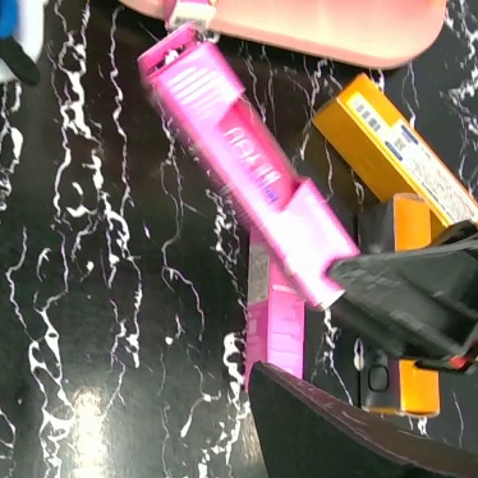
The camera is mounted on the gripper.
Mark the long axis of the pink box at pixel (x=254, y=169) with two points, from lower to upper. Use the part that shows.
(x=345, y=297) and (x=159, y=38)

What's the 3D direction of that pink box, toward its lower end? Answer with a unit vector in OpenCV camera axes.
(0.58, 0.82, 0.00)

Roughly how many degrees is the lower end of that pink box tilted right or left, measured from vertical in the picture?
right by 36°

